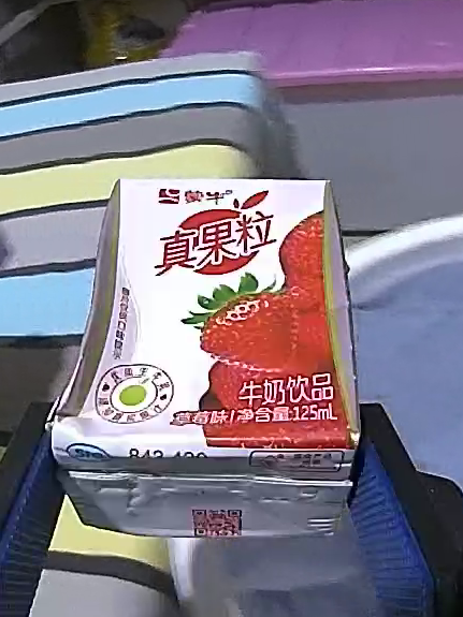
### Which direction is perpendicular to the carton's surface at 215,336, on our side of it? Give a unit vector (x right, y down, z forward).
(-0.02, -0.58, -0.82)

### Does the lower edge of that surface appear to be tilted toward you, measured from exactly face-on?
yes

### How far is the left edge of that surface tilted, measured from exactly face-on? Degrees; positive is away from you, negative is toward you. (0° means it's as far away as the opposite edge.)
3

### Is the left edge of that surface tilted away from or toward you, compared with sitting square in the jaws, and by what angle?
3° away from me

